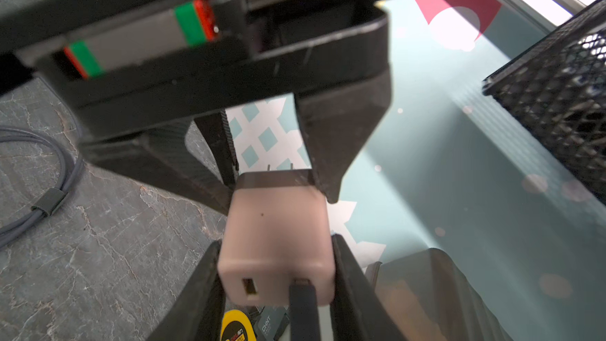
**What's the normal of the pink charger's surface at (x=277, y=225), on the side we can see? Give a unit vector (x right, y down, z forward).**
(-0.01, -0.67, -0.74)

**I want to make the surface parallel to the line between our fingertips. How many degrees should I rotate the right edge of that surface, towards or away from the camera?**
turn it away from the camera by 6 degrees

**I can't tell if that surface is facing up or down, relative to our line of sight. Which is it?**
up

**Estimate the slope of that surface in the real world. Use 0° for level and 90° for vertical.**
45 degrees

